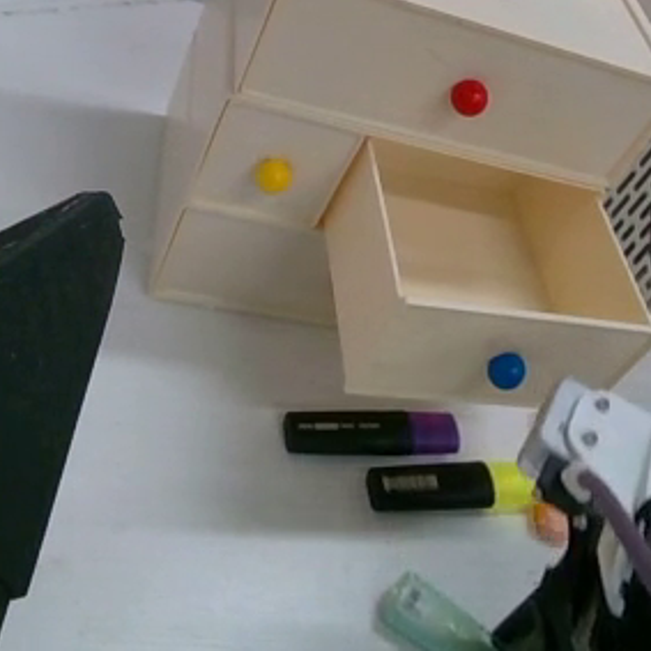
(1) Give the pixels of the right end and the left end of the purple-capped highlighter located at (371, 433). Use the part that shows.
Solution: (458, 434) and (283, 432)
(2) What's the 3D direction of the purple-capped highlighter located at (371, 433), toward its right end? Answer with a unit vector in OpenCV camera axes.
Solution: (0.94, 0.06, 0.32)
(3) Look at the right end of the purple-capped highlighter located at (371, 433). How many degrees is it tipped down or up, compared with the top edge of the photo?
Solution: 1 degree down
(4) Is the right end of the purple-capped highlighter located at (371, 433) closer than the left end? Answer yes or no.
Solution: No
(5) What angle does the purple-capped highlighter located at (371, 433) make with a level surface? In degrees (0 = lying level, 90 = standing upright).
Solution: 3 degrees
